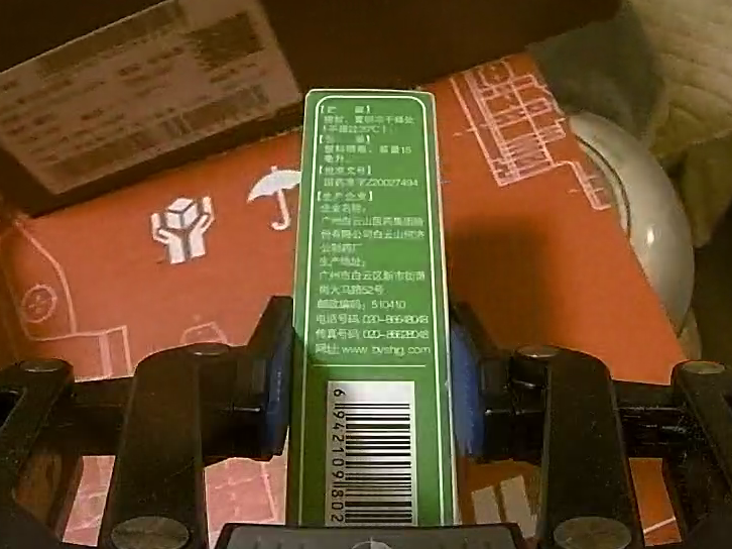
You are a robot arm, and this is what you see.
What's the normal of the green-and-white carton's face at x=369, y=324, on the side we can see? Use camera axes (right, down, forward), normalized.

[0.01, -0.46, -0.89]

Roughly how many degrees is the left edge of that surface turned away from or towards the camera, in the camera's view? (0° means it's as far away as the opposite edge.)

1° towards

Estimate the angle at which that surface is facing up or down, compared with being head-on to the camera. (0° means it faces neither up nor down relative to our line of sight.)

23° up

